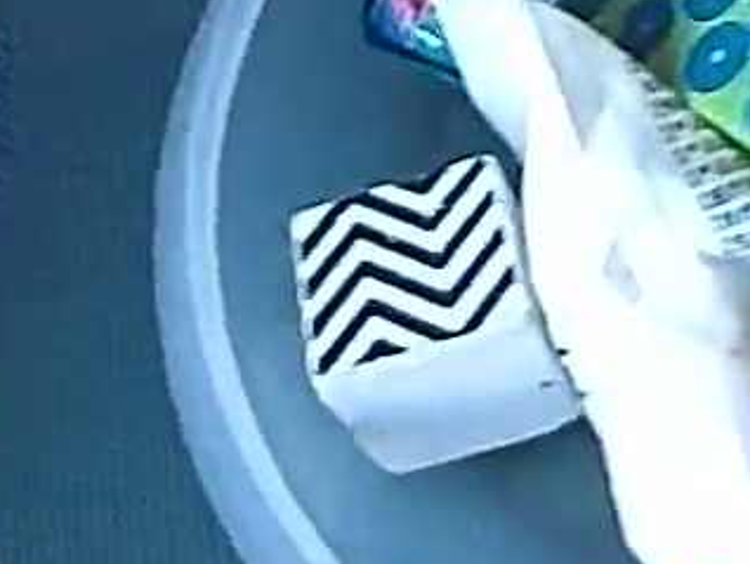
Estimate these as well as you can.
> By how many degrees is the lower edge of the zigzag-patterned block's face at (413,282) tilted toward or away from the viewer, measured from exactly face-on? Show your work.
Normal (right, down, forward): (-0.34, -0.51, -0.79)
Result: Toward the viewer by 32 degrees
